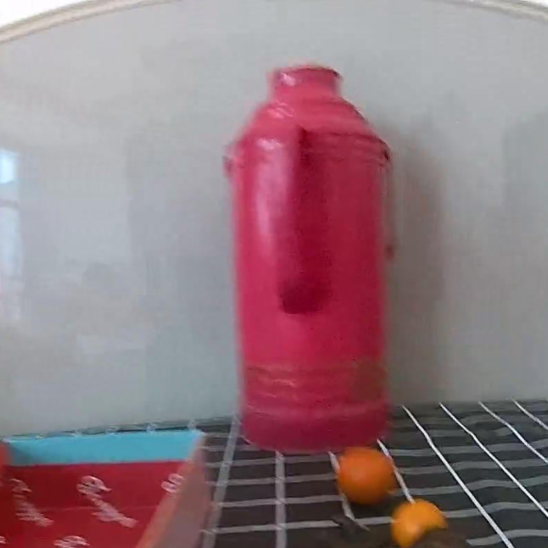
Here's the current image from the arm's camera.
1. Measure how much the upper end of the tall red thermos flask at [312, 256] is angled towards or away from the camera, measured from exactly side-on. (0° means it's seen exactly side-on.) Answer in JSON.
{"direction": "towards", "degrees": 3}
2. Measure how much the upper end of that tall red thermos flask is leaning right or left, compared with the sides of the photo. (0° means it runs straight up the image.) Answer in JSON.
{"direction": "left", "degrees": 4}
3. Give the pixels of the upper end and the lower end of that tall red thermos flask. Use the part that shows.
[300, 66] and [325, 450]
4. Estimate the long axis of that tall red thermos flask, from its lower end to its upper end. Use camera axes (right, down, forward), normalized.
x=-0.08, y=-0.99, z=-0.07
